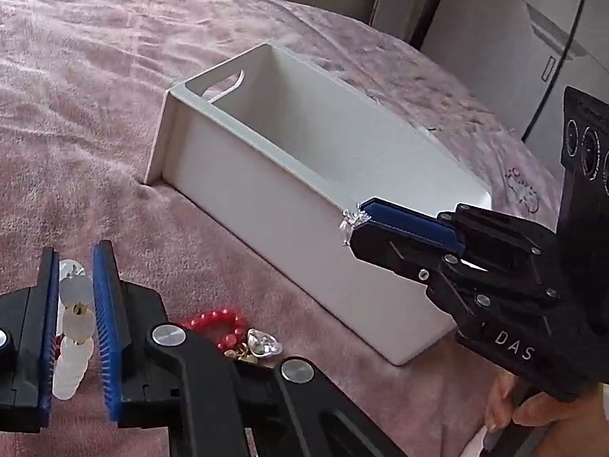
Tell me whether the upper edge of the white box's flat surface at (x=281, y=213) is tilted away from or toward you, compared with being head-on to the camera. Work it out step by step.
Normal (right, down, forward): (-0.44, 0.56, -0.70)
Result: Toward.
